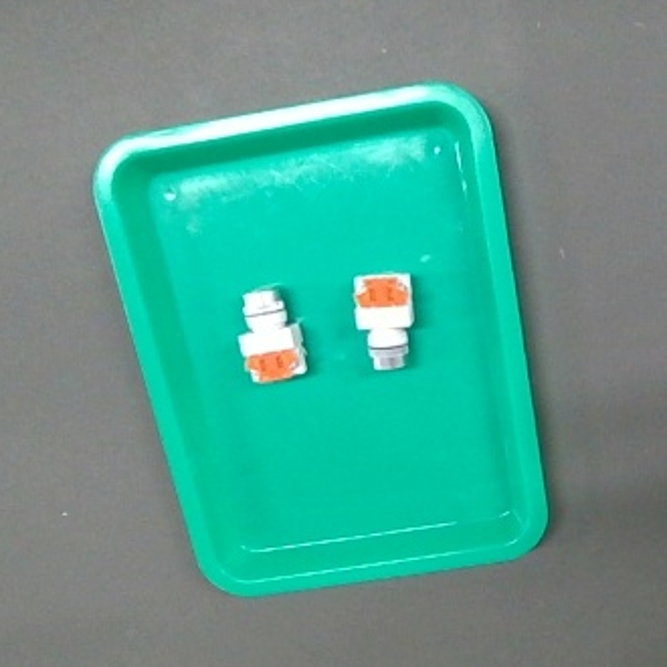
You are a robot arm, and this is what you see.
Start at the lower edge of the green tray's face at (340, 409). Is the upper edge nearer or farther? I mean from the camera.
Nearer.
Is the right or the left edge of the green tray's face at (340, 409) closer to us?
Right.
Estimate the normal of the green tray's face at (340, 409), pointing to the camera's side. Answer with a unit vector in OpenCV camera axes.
(-0.18, 0.15, -0.97)
